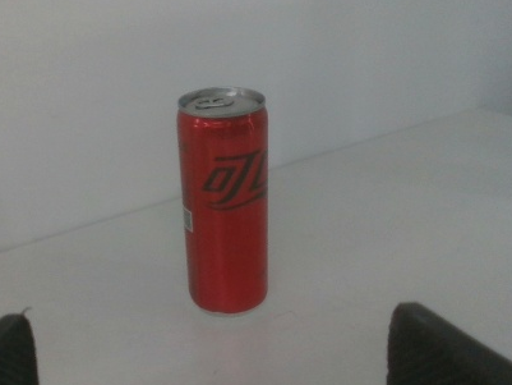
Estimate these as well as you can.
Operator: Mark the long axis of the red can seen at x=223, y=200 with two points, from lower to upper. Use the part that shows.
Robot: x=229, y=313 and x=217, y=87
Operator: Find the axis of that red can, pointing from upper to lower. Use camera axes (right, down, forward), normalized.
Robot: x=0.02, y=0.87, z=0.49
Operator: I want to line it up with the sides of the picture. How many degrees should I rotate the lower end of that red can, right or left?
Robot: turn it left by 3°
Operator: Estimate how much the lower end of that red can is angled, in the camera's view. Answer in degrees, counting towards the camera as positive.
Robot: -31
